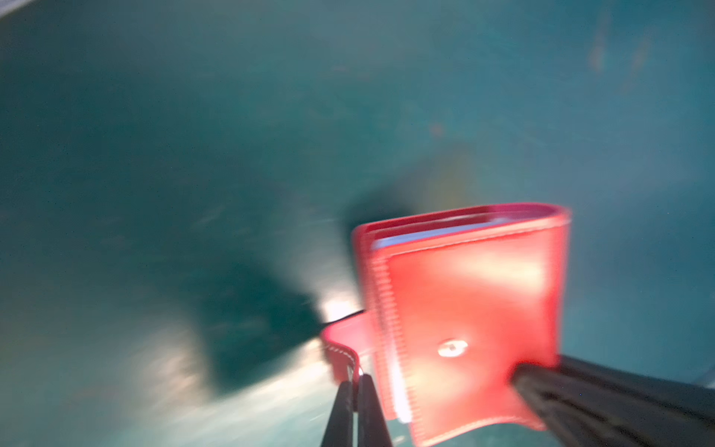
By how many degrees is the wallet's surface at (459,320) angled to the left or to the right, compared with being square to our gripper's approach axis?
5° right
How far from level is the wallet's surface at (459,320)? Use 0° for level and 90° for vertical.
17°
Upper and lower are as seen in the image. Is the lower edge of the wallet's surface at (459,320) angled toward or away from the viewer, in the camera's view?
Away
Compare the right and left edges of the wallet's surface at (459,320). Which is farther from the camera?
Right
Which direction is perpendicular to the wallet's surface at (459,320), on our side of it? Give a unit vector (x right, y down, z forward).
(0.11, 0.25, -0.96)
